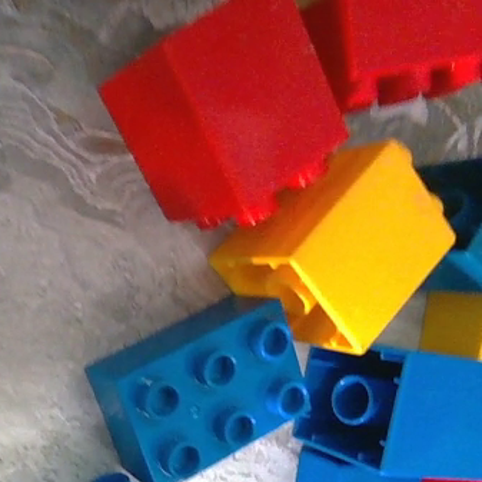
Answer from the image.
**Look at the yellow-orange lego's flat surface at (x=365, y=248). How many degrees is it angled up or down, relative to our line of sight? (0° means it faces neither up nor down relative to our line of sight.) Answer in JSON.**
{"direction": "none", "degrees": 0}

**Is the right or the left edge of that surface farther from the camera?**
right

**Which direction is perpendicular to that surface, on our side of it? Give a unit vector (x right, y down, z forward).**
(0.60, -0.03, -0.80)

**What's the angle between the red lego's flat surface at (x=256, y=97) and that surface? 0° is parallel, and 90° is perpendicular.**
1 degree

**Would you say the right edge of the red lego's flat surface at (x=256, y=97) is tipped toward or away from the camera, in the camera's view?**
away

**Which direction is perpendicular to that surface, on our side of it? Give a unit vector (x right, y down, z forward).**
(0.59, -0.02, -0.81)

